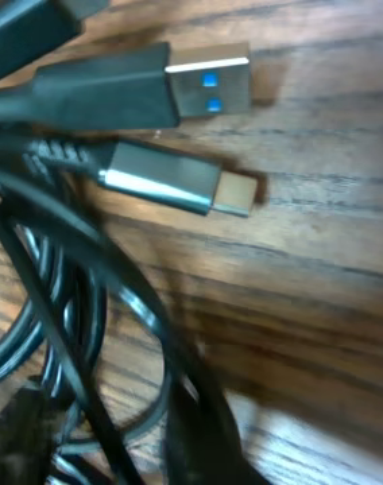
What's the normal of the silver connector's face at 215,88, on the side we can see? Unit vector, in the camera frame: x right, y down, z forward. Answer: (0.05, 0.88, -0.48)
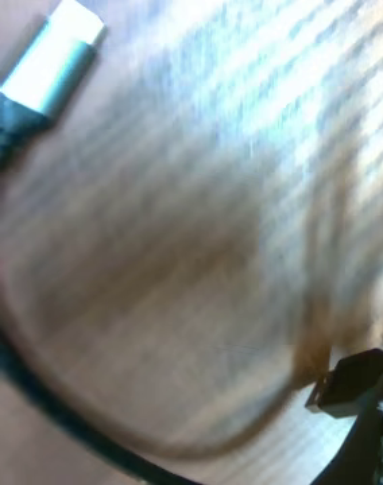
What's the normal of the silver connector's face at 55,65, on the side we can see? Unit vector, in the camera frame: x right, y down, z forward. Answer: (-0.08, 0.11, -0.99)
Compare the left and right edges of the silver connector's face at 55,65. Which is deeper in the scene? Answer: left
